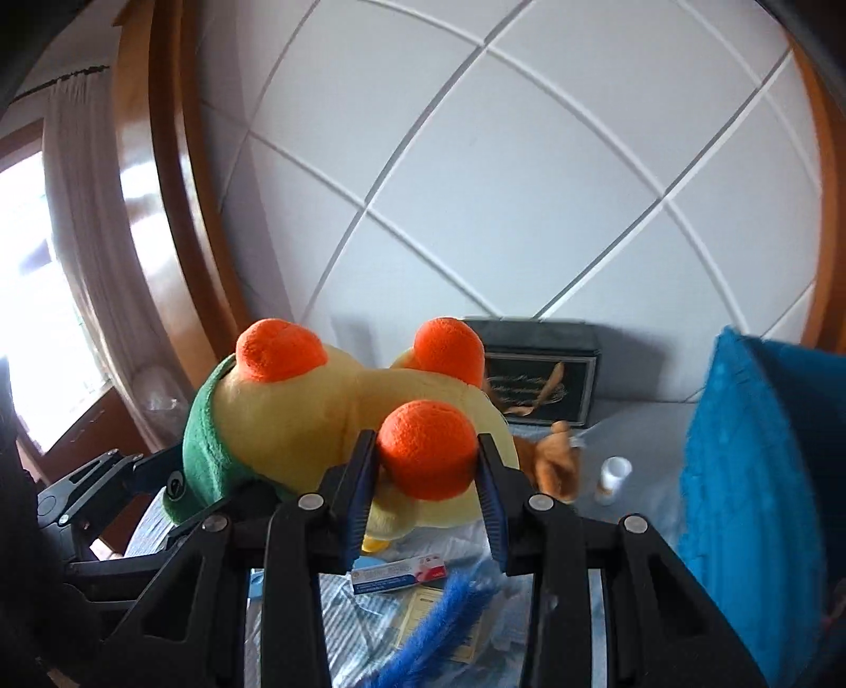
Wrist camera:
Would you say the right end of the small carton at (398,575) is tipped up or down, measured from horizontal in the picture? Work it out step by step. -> Ends: right (444,563); left (351,583)
Result: Up
